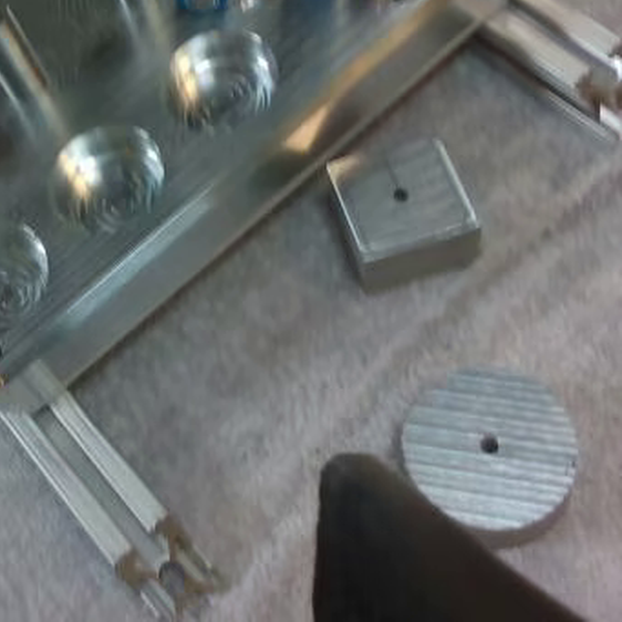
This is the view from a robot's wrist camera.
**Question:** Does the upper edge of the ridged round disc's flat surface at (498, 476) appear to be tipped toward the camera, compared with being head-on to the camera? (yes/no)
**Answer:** no

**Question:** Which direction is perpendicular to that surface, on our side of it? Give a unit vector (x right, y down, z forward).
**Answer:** (-0.13, -0.36, -0.92)

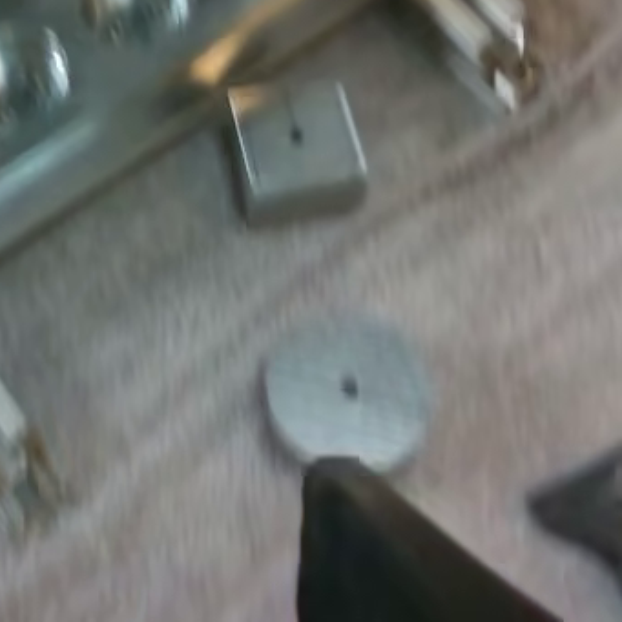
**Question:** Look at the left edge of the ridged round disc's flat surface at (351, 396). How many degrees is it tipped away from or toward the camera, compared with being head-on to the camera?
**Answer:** 4° toward

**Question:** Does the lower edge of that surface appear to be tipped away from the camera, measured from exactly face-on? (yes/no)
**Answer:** no

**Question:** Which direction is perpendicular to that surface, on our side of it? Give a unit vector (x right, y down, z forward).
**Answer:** (0.03, -0.33, -0.94)

